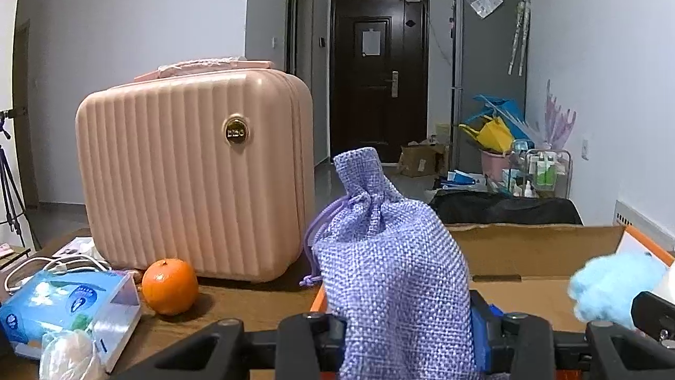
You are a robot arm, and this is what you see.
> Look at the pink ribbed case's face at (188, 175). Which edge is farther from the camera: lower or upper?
Lower.
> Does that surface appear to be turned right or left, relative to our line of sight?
Left.
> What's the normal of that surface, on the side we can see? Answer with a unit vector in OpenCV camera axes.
[-0.17, 0.25, -0.95]
